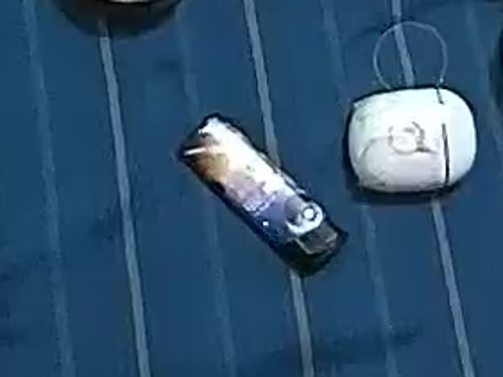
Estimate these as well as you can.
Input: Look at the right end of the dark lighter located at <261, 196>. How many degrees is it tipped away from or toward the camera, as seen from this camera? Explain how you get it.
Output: Ends: right <329, 261>; left <194, 130>
Axis, left to right (right, down, forward): [0.70, 0.71, -0.04]
Result: 2° toward the camera
